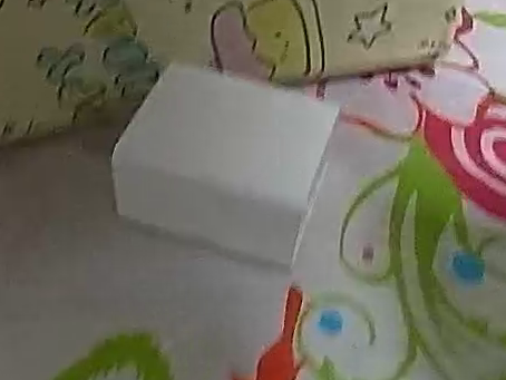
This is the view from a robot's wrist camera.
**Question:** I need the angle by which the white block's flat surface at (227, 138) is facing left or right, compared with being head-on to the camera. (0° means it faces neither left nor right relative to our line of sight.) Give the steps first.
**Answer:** Normal (right, down, forward): [0.08, -0.64, -0.76]
Result: 4° right.

